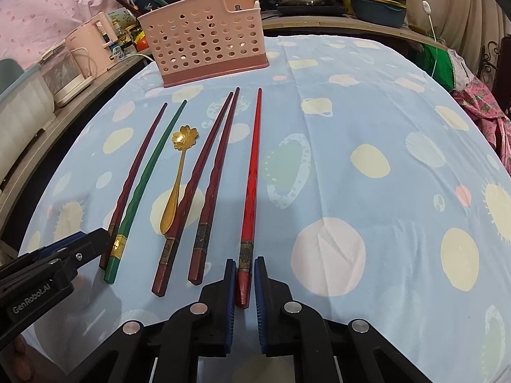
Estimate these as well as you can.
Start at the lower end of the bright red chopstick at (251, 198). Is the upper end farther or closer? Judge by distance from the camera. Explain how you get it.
Ends: upper (260, 88); lower (241, 308)
Axis, lower to upper (right, down, forward): x=0.06, y=-0.79, z=0.61
Result: Farther.

